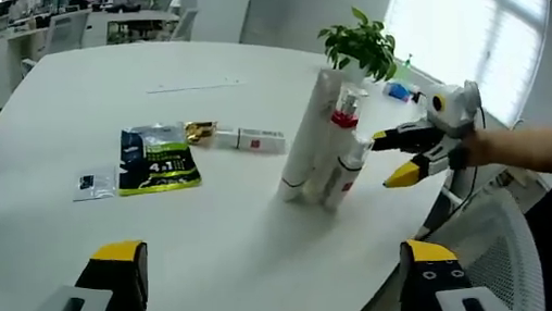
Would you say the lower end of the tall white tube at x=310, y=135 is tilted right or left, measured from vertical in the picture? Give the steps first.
Ends: lower x=283, y=200; upper x=335, y=69
Result: left

